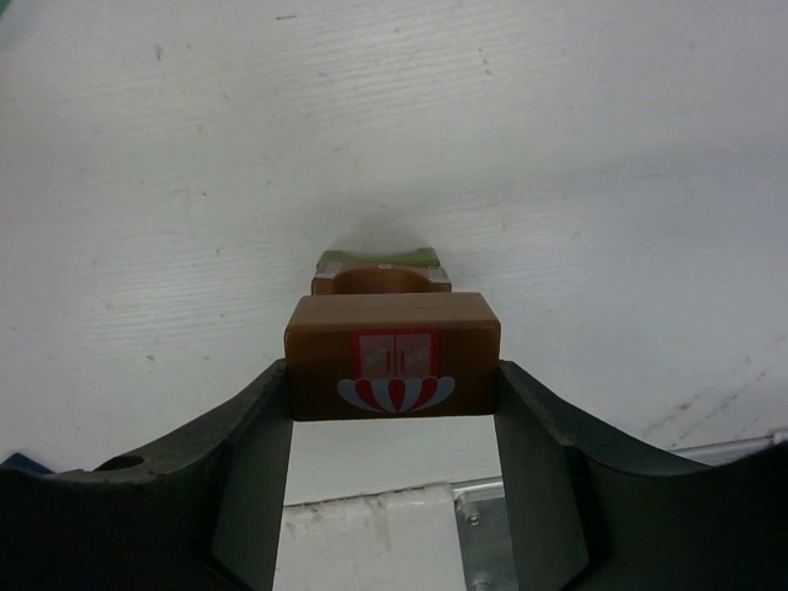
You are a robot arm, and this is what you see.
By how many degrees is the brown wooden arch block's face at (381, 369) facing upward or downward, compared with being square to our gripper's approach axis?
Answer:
up by 32 degrees
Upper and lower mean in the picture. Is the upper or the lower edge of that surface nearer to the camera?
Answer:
upper
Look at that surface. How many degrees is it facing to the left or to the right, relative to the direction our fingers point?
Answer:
right by 2 degrees
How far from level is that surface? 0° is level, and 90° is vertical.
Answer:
0 degrees
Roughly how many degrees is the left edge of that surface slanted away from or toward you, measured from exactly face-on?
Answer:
away by 1 degree
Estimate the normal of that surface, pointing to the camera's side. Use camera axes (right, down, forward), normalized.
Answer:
[0.01, 0.29, -0.96]
